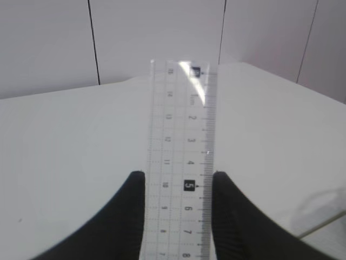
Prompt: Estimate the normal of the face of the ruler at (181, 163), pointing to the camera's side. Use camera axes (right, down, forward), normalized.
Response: x=0.00, y=0.06, z=-1.00

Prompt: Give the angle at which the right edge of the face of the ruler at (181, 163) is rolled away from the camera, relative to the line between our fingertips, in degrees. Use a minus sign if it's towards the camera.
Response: 0

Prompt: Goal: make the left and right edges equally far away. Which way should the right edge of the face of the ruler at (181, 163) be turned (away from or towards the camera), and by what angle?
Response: Turn it towards the camera by 2°.

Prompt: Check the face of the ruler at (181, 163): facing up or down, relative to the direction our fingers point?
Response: Up.

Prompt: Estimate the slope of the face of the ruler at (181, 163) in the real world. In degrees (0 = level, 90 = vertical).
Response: 62°.

